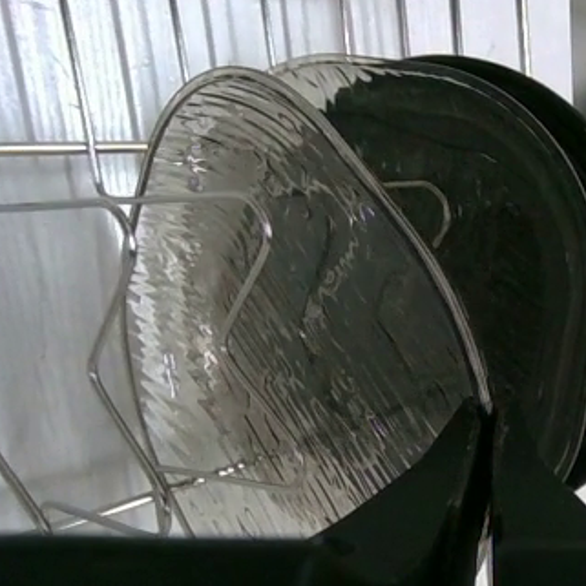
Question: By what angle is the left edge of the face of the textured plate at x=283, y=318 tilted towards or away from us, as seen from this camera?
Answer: Away from us by 45 deg.

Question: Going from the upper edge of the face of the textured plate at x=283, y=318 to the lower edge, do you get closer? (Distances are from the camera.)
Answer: No.

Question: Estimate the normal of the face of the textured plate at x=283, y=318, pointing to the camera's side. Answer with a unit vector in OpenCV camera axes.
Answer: [-0.69, 0.11, -0.71]

